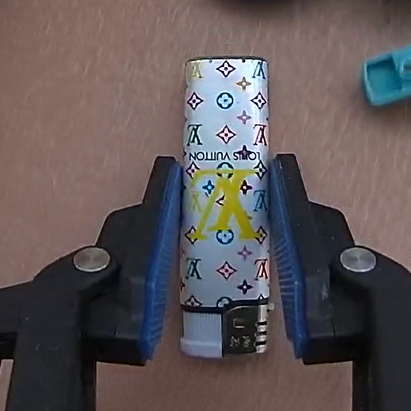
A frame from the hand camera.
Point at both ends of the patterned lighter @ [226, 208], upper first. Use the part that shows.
[233, 56] and [218, 358]
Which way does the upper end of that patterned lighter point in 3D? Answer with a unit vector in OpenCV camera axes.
[0.06, -1.00, 0.02]
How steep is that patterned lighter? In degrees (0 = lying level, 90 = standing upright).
2°
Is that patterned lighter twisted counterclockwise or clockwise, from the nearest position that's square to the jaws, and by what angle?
3° clockwise
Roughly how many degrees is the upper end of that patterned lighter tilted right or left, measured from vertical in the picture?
3° right
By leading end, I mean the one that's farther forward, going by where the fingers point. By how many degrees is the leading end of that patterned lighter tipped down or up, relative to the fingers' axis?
55° up
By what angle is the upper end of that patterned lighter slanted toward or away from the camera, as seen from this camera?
1° away from the camera
